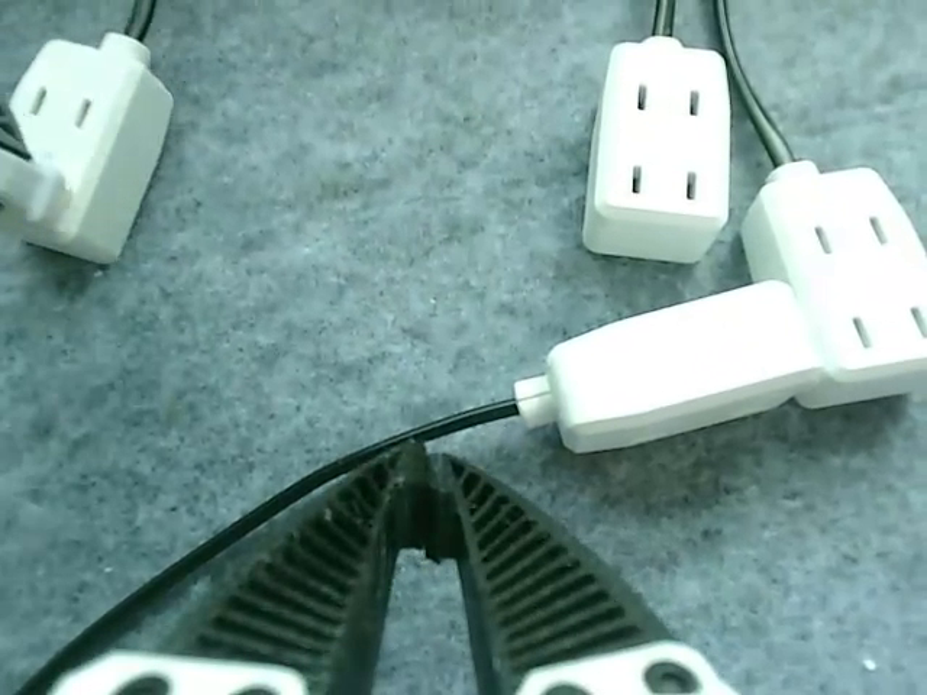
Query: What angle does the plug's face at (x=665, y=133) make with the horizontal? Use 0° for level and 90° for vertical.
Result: 2°
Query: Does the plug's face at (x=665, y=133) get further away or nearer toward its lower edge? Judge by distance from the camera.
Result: nearer
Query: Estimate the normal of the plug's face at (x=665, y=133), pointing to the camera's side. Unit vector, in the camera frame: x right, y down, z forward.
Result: x=-0.04, y=-0.31, z=-0.95
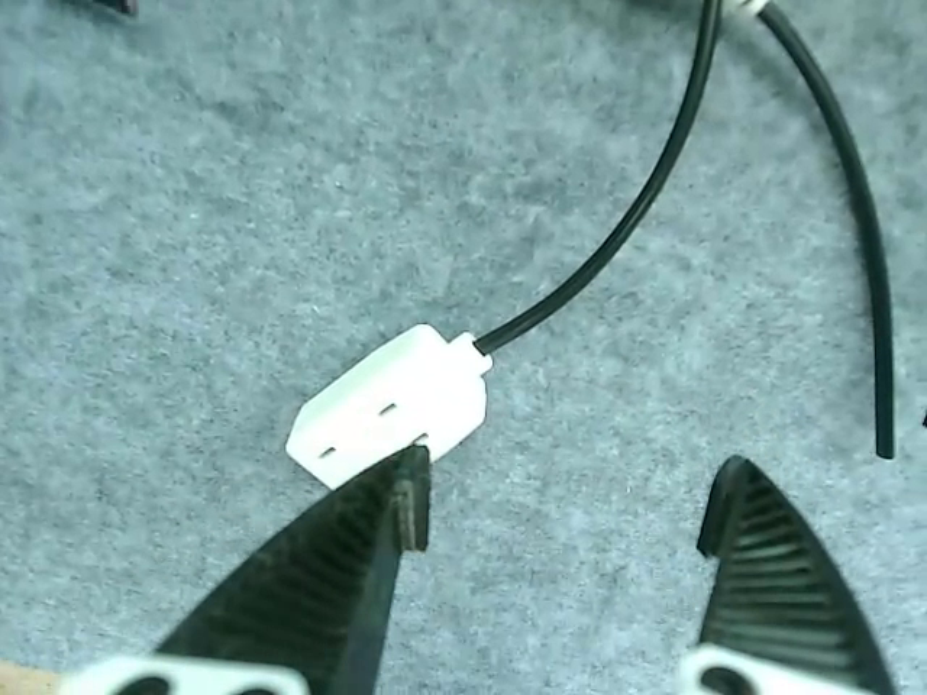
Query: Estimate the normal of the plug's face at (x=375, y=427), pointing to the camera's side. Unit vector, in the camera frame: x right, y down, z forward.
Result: x=-0.03, y=0.40, z=-0.92
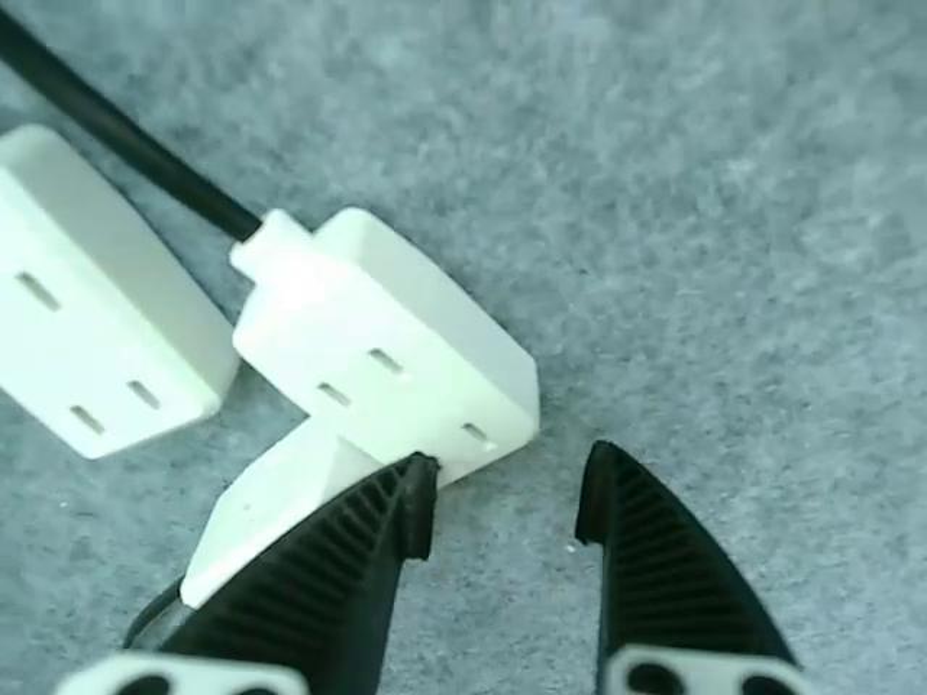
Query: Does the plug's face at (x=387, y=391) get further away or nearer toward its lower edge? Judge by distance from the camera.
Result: further away
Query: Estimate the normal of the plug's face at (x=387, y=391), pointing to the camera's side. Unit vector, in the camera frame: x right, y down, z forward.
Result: x=-0.01, y=0.59, z=-0.81
